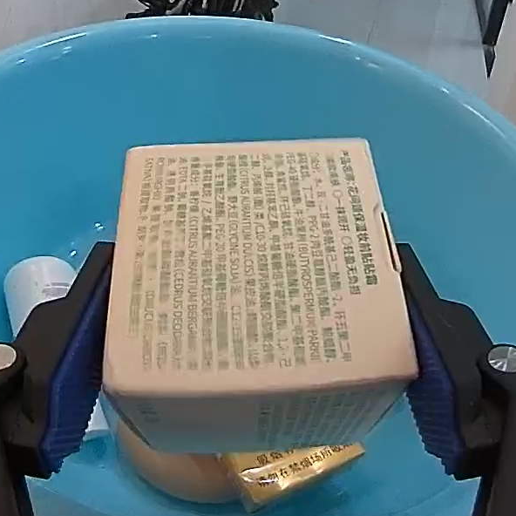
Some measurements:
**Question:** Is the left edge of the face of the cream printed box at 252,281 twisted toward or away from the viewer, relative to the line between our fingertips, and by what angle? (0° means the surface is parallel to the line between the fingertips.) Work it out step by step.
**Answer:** Normal (right, down, forward): x=0.02, y=-0.47, z=-0.88
Line between the fingertips: x=1.00, y=0.00, z=0.01
Result: 1° toward the viewer.

